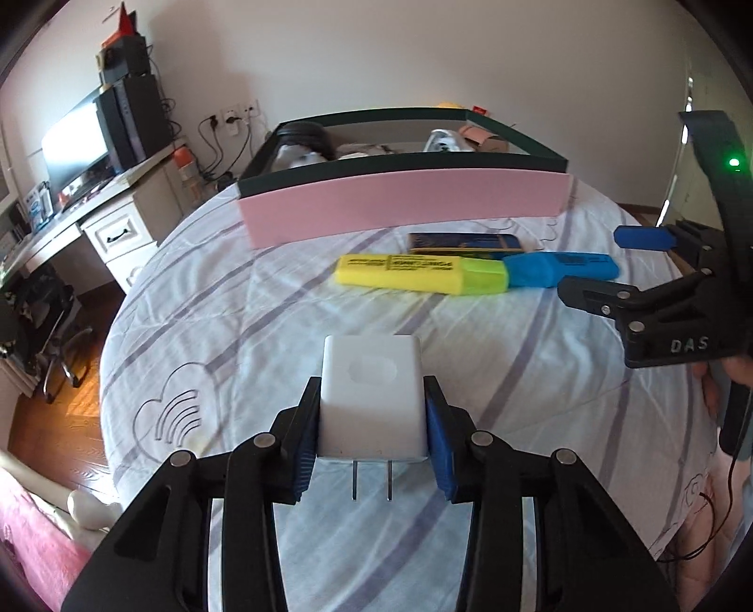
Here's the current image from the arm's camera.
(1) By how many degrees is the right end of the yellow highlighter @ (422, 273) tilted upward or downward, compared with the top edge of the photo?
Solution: 4° downward
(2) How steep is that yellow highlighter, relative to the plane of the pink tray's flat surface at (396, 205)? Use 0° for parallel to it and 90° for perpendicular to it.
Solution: 16°
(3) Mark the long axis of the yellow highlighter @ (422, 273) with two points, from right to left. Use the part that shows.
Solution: (509, 280) and (334, 268)
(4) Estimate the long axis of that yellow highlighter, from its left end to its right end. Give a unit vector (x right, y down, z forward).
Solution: x=0.99, y=0.07, z=-0.13
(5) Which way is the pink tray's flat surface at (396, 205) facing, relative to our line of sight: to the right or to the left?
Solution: to the right
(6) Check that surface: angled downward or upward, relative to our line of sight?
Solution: downward
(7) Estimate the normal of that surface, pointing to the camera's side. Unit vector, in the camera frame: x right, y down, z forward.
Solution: x=0.14, y=0.70, z=-0.70
